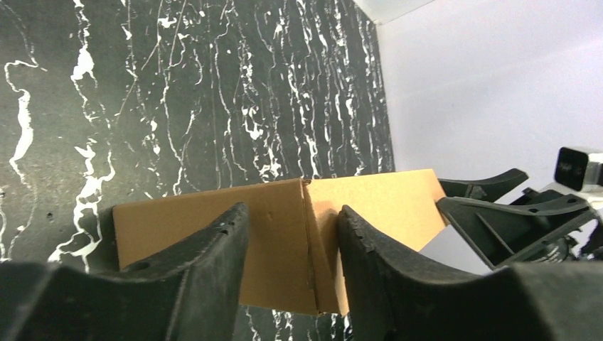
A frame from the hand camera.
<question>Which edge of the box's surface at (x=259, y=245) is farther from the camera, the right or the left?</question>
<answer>Left.</answer>
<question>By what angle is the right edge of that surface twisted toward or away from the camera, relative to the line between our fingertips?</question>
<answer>35 deg toward.</answer>
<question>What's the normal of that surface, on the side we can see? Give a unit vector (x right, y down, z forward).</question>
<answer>(-0.56, -0.05, -0.83)</answer>
